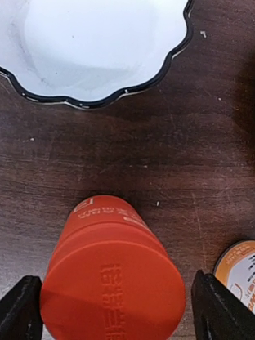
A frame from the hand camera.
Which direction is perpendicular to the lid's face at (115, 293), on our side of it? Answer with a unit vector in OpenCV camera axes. (0.12, 0.03, -0.99)
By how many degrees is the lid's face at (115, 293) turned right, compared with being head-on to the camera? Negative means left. 5
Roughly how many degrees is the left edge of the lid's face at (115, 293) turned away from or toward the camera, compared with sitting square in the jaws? 5 degrees toward the camera
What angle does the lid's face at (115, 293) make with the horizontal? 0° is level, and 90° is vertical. 1 degree
